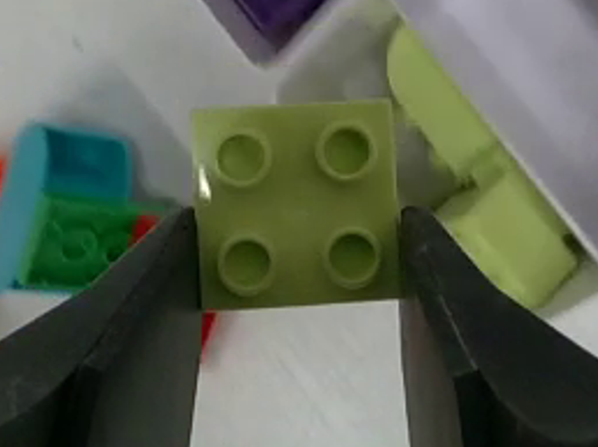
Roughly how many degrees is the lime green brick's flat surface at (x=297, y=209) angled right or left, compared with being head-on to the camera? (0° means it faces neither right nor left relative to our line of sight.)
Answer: 0°
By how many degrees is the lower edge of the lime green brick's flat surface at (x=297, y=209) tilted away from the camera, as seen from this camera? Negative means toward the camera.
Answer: -2
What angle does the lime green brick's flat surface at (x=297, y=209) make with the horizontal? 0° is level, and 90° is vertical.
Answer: 21°
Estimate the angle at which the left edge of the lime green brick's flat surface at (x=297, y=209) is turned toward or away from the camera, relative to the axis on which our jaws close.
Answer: 3° toward the camera
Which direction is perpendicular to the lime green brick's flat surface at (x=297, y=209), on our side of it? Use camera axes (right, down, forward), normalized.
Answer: [0.00, -0.02, -1.00]
